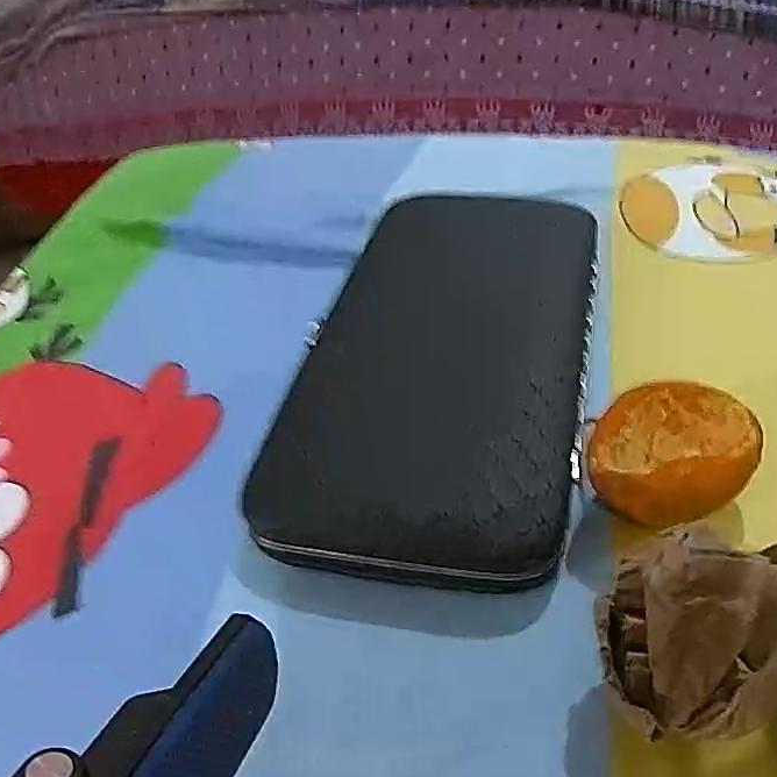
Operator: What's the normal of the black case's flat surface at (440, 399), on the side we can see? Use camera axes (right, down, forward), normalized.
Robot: [-0.12, -0.70, -0.70]
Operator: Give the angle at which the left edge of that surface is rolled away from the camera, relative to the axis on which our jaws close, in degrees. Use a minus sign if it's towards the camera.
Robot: -2
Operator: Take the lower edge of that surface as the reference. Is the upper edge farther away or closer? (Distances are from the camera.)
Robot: farther away
